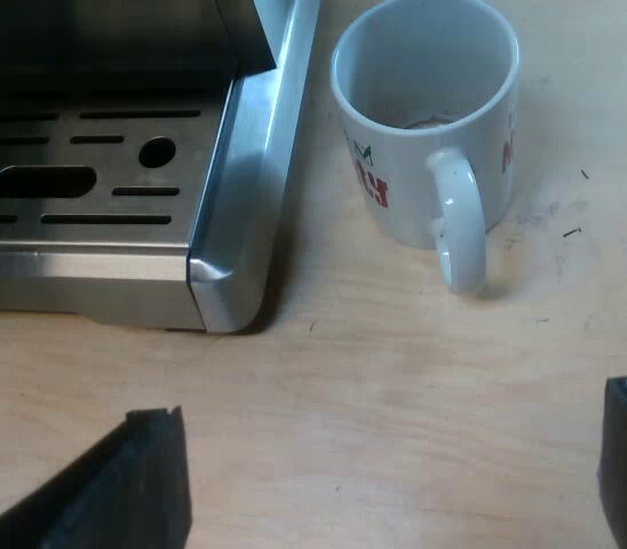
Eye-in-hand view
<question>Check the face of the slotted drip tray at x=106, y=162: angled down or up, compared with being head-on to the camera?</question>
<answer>up</answer>
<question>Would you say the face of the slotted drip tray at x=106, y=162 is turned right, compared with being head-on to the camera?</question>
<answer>no</answer>
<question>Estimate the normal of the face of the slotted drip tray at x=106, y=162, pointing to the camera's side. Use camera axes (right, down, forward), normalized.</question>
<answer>x=-0.22, y=-0.48, z=-0.85</answer>
